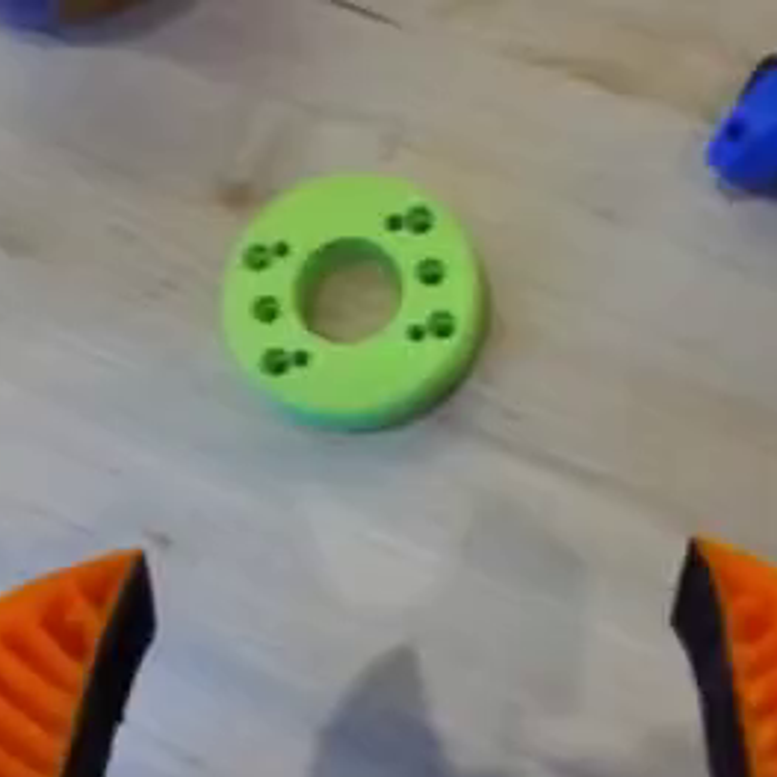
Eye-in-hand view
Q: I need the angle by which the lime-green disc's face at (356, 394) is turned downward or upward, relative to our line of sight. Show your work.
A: Normal (right, down, forward): x=-0.15, y=-0.27, z=-0.95
Result: 16 deg up
